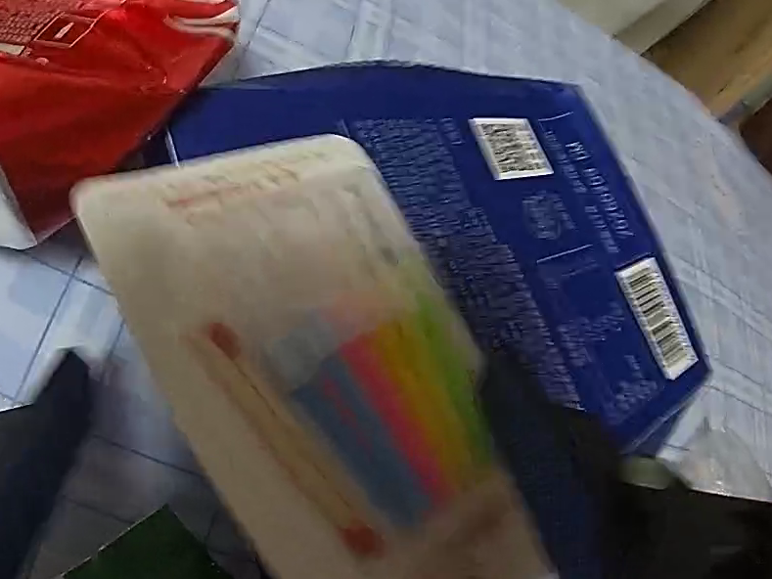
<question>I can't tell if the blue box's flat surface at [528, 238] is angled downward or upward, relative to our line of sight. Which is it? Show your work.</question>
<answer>Normal (right, down, forward): x=0.50, y=-0.39, z=-0.78
Result: up</answer>
